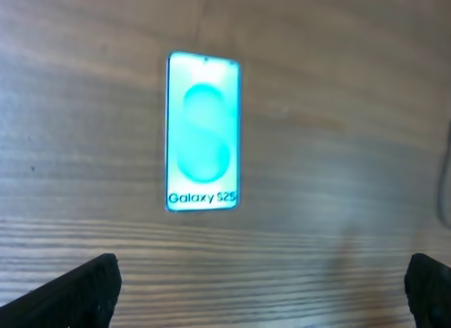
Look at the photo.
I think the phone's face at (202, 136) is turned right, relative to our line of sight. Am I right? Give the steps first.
Normal (right, down, forward): x=0.30, y=-0.01, z=-0.95
Result: Yes.
